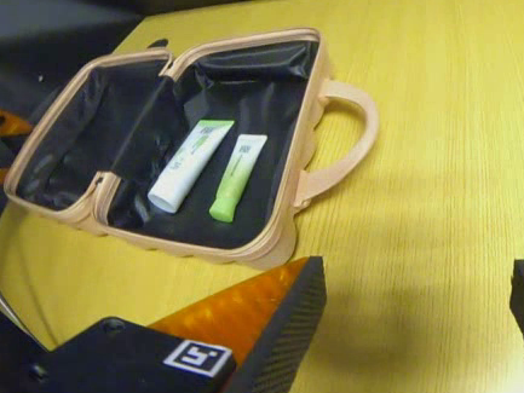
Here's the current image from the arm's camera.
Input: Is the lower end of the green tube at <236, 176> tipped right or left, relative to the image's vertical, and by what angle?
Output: left by 23 degrees
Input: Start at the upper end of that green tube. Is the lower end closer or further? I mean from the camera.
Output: closer
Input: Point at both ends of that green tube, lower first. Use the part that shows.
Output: <218, 221> and <255, 131>
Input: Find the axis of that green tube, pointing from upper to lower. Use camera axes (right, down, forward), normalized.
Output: (-0.27, 0.84, -0.47)
